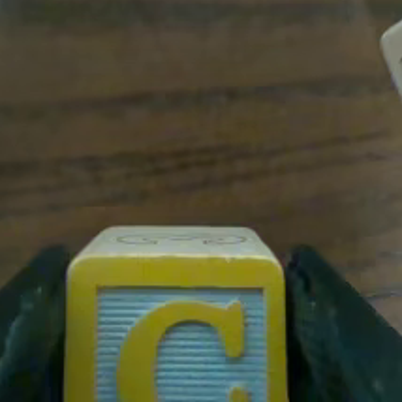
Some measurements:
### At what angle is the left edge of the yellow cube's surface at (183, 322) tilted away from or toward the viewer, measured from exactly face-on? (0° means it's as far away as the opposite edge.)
1° toward the viewer.

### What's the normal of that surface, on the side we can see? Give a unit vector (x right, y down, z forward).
(0.04, 0.07, -1.00)

